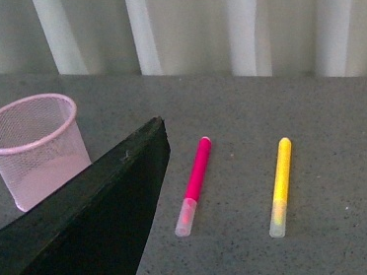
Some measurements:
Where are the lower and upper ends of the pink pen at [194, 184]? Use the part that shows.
[181, 236] and [207, 136]
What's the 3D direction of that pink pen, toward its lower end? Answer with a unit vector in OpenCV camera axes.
(-0.22, 0.70, -0.68)
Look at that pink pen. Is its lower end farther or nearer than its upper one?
nearer
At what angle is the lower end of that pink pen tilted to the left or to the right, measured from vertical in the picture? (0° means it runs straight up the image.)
left by 15°
